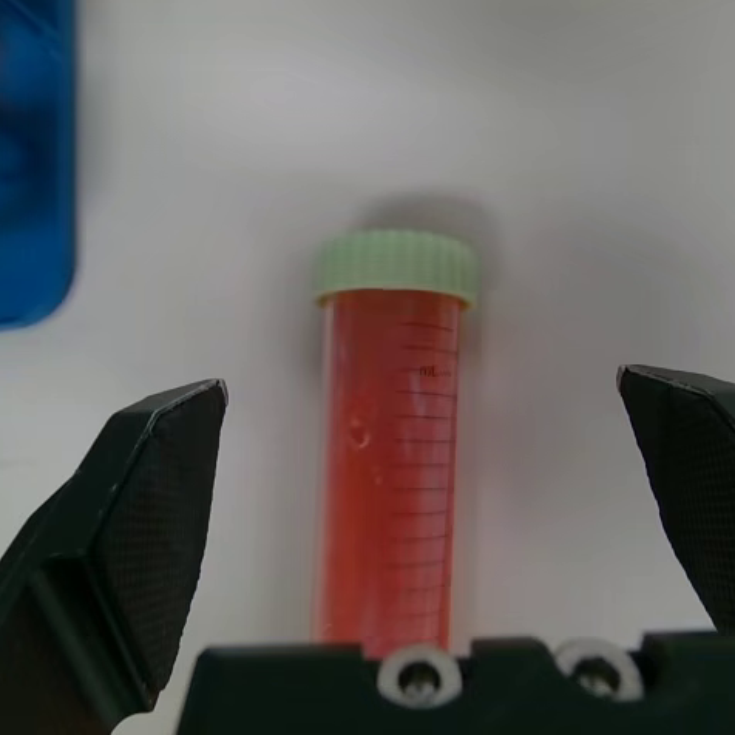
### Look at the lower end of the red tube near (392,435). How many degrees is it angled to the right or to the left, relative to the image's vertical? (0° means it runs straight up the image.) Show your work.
Ends: lower (386,657); upper (397,229)
Result: 1° left

